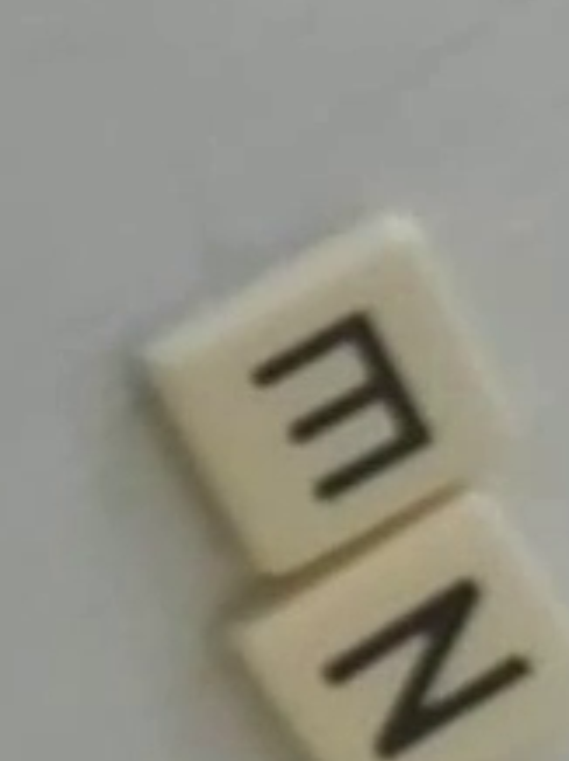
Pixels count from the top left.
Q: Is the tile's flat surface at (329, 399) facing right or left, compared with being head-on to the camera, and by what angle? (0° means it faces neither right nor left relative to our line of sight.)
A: 25° right
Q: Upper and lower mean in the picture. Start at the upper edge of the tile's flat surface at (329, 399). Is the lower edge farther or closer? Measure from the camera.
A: Farther
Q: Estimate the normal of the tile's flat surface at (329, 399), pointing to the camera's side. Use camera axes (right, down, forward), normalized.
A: x=0.39, y=0.31, z=-0.87
